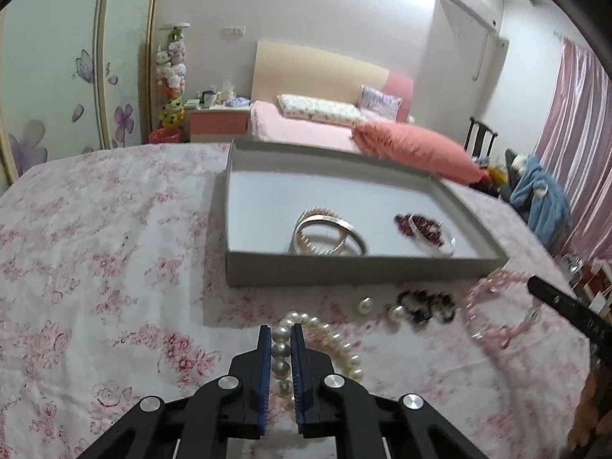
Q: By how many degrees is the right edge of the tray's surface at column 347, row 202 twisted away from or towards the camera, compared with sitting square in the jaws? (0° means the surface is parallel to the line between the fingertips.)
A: away by 7°
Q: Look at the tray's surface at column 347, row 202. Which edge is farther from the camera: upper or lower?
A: upper
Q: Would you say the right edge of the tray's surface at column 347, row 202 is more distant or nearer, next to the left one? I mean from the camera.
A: more distant
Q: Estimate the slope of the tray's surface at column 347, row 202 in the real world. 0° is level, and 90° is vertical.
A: 1°
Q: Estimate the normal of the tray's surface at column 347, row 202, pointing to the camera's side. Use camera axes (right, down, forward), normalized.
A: x=0.21, y=-0.77, z=-0.61
